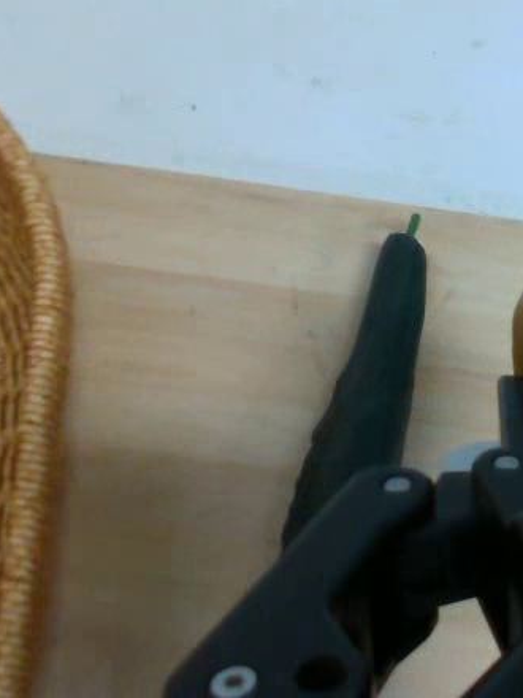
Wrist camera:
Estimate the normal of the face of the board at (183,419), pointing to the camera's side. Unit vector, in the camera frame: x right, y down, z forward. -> x=-0.14, y=-0.35, z=-0.93
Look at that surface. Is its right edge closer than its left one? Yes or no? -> Yes
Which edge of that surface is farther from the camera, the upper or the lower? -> The upper edge
